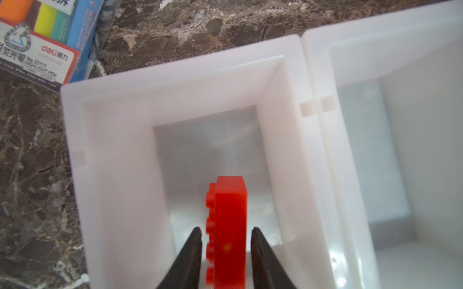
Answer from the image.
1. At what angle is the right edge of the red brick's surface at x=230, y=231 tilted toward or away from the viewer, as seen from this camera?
away from the viewer by 4 degrees
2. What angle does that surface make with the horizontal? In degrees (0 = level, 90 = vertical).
5 degrees
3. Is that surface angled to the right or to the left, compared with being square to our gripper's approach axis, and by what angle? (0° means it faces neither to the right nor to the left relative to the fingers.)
to the right by 2 degrees
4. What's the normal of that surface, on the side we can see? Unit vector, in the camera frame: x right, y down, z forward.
(0.07, -0.12, -0.99)
